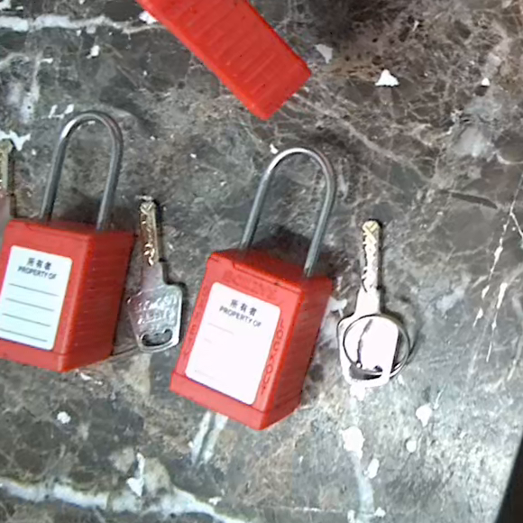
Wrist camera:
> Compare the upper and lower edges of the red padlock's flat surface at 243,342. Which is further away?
the lower edge
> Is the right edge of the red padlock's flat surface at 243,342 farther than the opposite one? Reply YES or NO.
NO
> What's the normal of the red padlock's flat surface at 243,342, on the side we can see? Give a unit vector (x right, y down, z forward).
x=-0.57, y=0.08, z=-0.81
